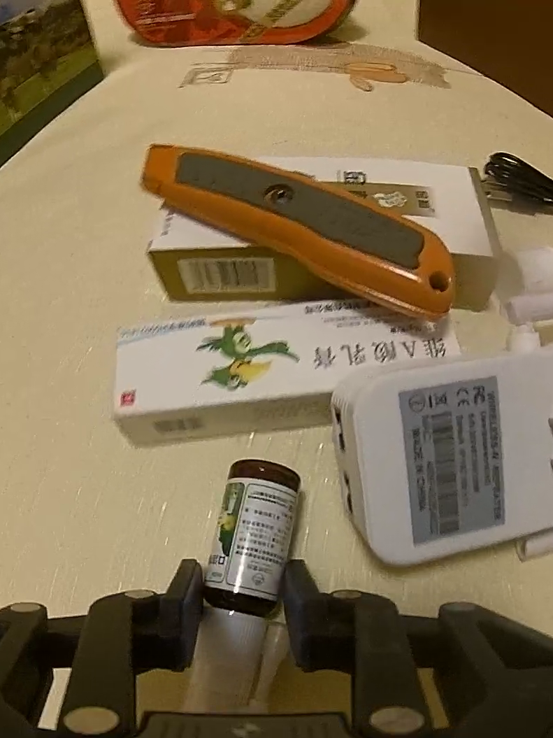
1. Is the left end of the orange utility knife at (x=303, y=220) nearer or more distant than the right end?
More distant
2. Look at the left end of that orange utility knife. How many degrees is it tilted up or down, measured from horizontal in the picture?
23° up
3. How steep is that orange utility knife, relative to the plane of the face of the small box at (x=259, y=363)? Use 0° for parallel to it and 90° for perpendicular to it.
0°
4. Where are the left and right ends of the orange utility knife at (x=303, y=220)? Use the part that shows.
(x=144, y=162) and (x=456, y=294)
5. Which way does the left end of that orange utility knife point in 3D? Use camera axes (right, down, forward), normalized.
[-0.82, -0.47, 0.34]
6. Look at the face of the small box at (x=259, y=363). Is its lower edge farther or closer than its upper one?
Closer
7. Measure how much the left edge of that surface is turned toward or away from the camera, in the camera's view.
5° away
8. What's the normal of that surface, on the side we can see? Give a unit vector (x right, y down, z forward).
[-0.04, -0.52, -0.85]
